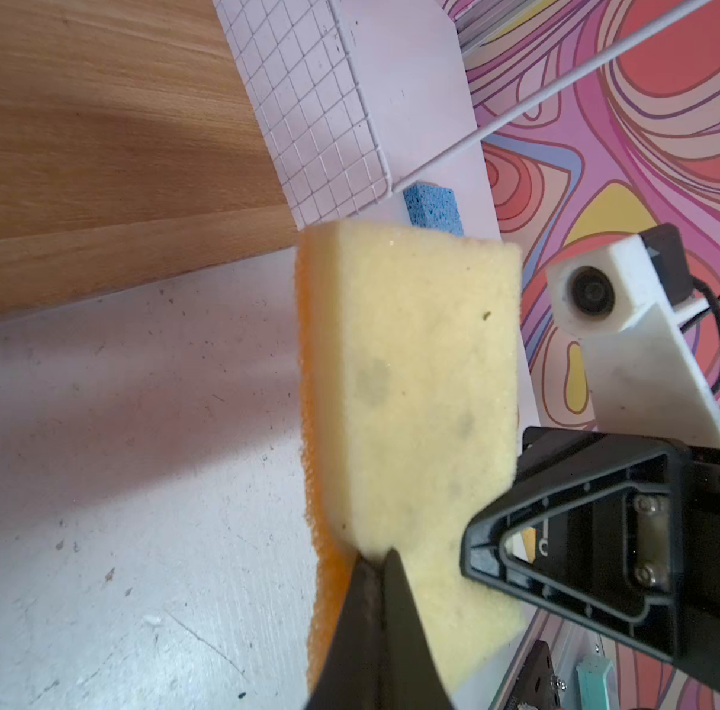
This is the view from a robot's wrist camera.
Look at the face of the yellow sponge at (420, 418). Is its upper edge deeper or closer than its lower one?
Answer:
Closer
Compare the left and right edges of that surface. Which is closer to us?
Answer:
The left edge
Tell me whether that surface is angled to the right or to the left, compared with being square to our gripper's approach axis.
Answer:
To the right
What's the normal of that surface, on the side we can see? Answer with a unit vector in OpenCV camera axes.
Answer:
x=0.55, y=0.11, z=-0.82
